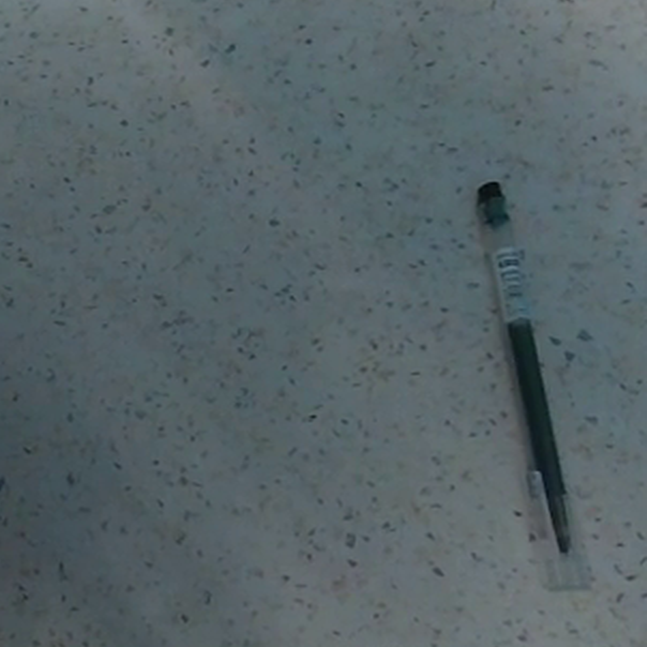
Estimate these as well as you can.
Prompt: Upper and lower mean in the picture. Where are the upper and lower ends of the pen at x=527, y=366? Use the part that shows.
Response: x=489, y=182 and x=564, y=553

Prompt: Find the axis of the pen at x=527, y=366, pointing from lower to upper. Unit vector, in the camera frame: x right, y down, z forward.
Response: x=-0.14, y=-0.93, z=0.35

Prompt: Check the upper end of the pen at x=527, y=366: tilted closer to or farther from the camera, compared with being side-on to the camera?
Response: farther

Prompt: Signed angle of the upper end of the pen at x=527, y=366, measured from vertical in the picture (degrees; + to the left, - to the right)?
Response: 11

